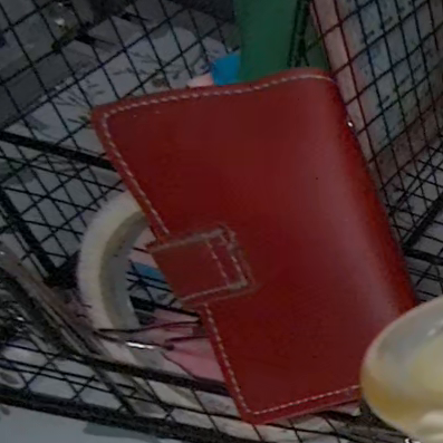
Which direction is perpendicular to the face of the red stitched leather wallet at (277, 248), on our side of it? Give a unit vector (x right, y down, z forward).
(-0.56, -0.06, -0.83)
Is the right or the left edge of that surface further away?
the left edge
